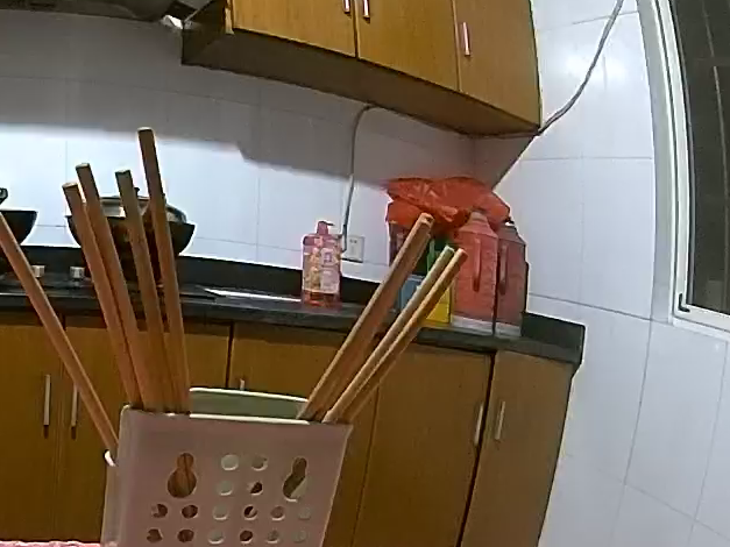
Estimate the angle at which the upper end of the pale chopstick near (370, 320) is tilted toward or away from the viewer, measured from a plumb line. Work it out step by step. Ends: upper (429, 216); lower (306, 422)
Axis, lower to upper (right, down, forward): (0.53, -0.85, 0.05)
Up: (0.13, -0.99, 0.02)
Result: 2 deg away
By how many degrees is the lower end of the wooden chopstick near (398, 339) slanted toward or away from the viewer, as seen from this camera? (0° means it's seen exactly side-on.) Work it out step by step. Ends: lower (331, 426); upper (461, 249)
Axis, upper to lower (right, down, forward): (-0.60, 0.80, -0.08)
Result: 2 deg toward
